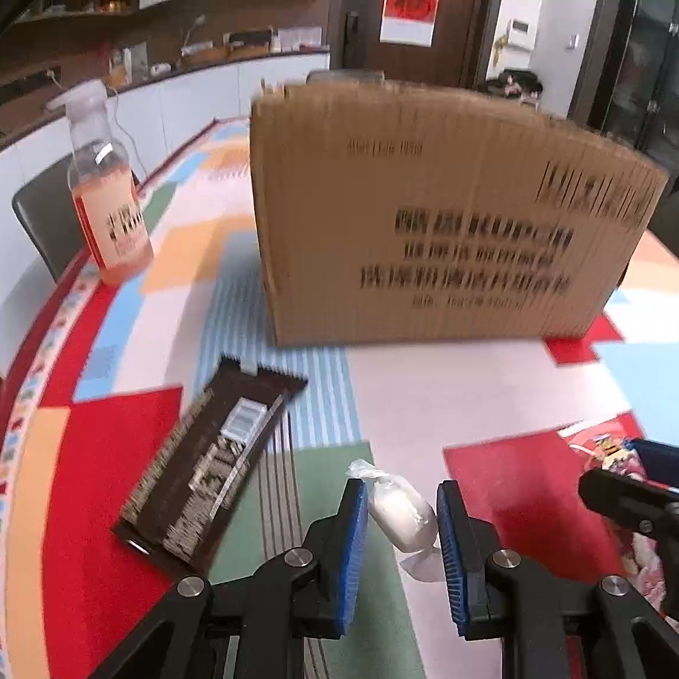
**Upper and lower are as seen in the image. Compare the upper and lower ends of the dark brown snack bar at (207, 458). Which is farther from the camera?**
The upper end

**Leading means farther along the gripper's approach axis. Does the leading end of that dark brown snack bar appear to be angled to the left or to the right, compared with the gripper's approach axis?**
To the right

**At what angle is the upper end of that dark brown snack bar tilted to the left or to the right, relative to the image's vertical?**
To the right by 30 degrees

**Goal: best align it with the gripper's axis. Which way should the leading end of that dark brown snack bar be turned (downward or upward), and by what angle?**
Turn it downward by 37 degrees

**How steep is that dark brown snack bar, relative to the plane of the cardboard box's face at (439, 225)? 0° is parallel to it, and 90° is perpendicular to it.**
64 degrees

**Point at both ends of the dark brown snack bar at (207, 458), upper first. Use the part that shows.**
(273, 354) and (152, 565)

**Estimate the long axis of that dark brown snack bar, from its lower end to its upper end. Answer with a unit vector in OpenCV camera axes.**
[0.39, -0.65, 0.65]

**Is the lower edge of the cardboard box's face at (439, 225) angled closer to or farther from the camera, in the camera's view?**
Farther from the camera

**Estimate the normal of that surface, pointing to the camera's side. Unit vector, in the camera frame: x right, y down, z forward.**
[0.06, 0.71, -0.70]

